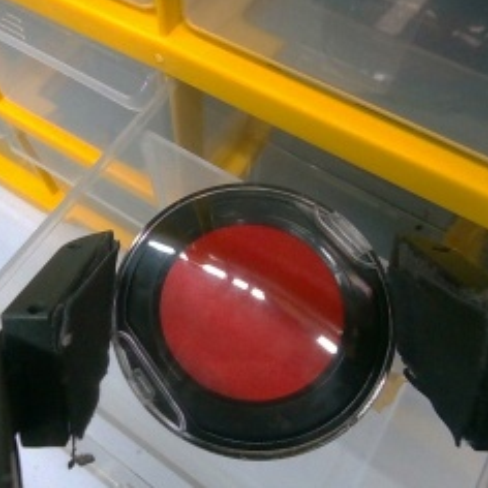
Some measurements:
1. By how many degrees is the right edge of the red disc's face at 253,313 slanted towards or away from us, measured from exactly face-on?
away by 4 degrees
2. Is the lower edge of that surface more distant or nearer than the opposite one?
nearer
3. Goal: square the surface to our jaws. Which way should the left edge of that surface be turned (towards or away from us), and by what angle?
turn it towards us by 2 degrees
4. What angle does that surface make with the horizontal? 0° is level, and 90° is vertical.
5 degrees
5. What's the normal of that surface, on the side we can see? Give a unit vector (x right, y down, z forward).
[0.04, -0.49, -0.87]
